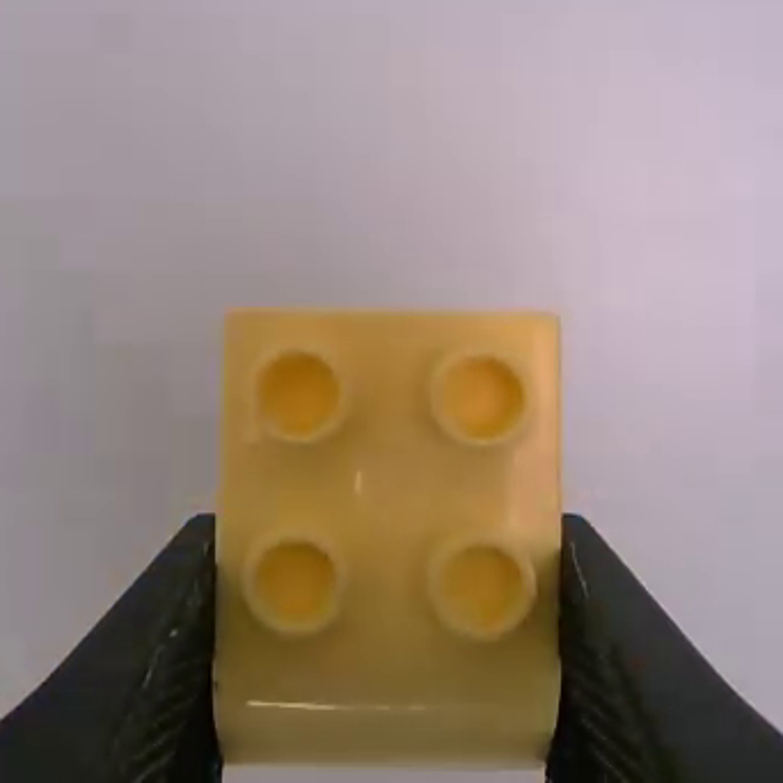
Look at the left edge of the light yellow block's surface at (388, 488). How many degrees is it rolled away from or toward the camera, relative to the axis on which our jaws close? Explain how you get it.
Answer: Normal (right, down, forward): [-0.04, 0.06, -1.00]
Line between the fingertips: [1.00, -0.01, 0.02]
Result: 3 degrees away
